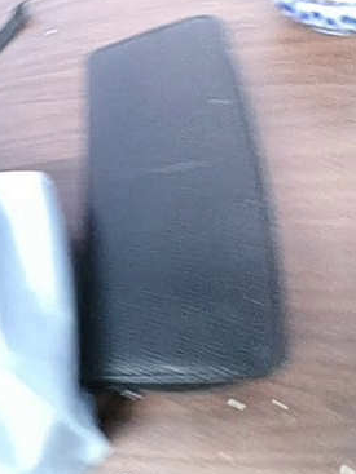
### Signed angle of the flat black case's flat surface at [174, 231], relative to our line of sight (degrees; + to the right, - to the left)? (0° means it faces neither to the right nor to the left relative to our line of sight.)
-18

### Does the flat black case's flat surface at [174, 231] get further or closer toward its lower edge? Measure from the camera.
closer

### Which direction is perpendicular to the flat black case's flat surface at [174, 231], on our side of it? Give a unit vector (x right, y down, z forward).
(-0.27, -0.38, -0.89)

